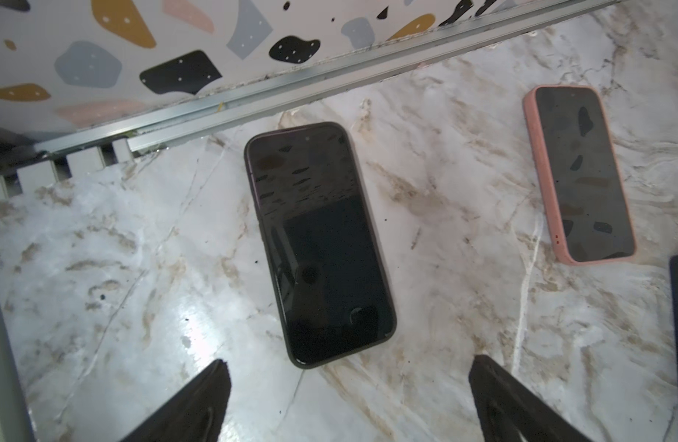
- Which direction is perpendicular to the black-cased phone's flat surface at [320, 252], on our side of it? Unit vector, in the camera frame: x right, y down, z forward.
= (0.13, -0.21, -0.97)
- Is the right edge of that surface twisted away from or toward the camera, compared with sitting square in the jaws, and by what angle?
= away from the camera by 9°
